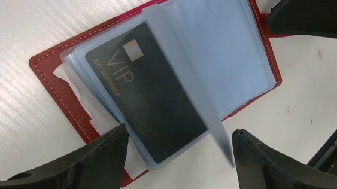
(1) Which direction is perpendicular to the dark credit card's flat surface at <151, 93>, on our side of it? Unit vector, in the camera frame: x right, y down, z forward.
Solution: [0.28, 0.15, -0.95]
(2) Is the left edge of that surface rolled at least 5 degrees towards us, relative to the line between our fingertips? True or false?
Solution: True.
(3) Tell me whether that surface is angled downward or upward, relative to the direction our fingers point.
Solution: Upward.
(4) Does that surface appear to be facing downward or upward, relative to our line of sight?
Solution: Downward.
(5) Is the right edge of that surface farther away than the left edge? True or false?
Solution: True.
